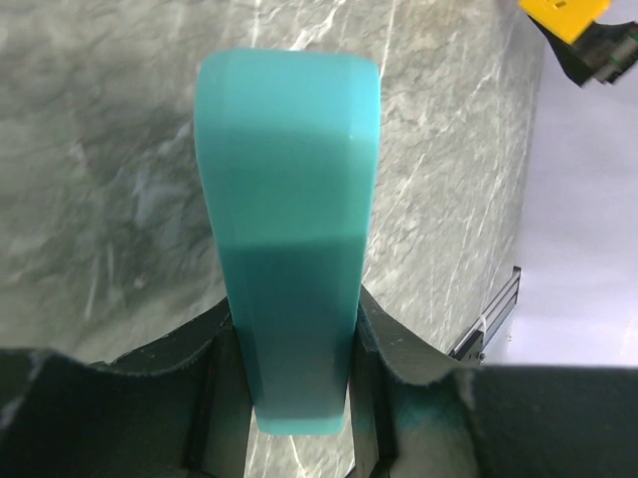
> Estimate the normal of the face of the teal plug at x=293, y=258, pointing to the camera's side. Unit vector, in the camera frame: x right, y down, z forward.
(0.05, 0.64, -0.77)
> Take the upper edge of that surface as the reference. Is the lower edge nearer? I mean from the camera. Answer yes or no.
No
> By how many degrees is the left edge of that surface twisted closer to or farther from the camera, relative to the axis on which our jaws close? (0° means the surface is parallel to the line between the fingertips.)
4° closer
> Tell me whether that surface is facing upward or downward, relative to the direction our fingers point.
Up
